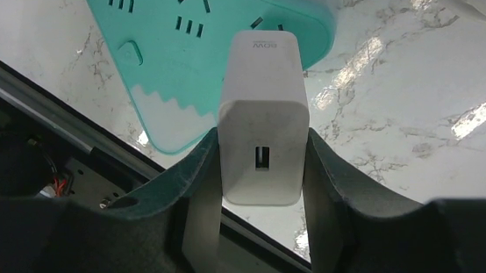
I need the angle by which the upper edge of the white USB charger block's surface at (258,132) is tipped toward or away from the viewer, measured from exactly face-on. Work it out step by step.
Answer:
Normal (right, down, forward): x=-0.07, y=0.54, z=-0.84
Result: 32 deg toward
